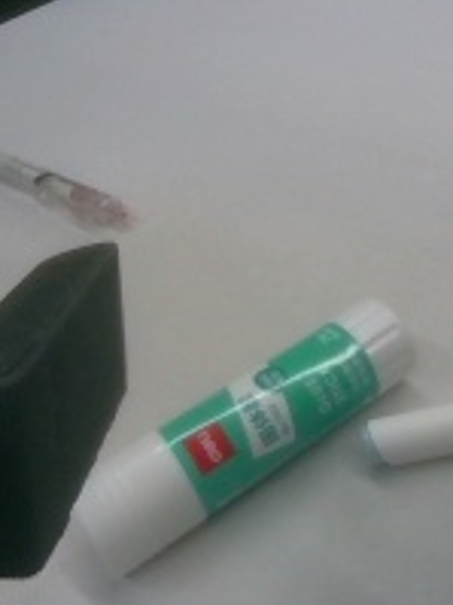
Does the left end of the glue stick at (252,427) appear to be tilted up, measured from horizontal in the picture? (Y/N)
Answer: N
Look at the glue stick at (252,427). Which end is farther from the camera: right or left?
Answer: Right
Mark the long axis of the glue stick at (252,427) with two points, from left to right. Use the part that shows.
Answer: (87,536) and (403,328)
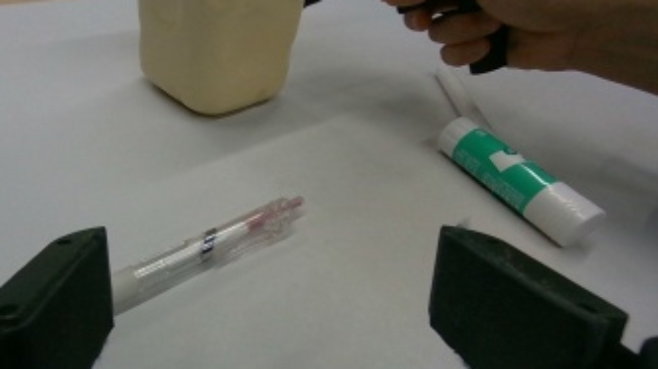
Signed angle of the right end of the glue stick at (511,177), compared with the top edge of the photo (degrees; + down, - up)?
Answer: 36
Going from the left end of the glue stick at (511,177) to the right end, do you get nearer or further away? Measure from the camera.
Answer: Nearer
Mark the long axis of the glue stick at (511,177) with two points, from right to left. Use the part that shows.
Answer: (587,232) and (444,129)
